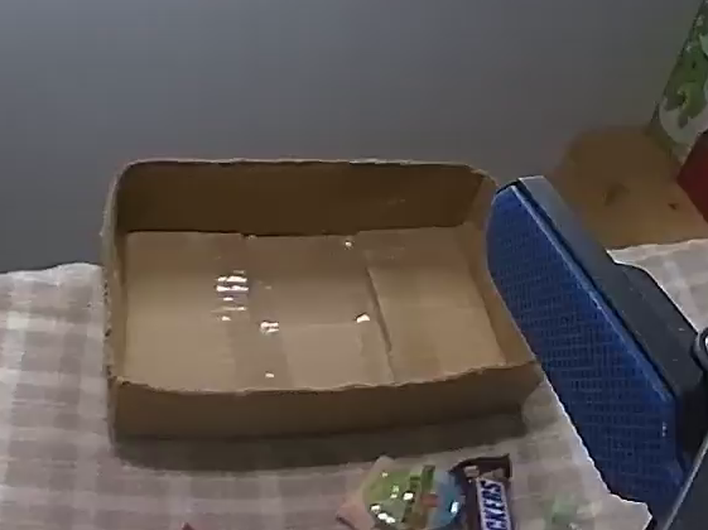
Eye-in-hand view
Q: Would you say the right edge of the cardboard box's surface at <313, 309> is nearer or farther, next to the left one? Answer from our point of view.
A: Farther.
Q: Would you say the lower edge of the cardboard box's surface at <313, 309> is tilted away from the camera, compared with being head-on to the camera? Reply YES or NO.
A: NO
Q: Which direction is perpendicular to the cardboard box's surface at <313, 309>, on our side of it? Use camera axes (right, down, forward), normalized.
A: [0.21, -0.63, -0.74]
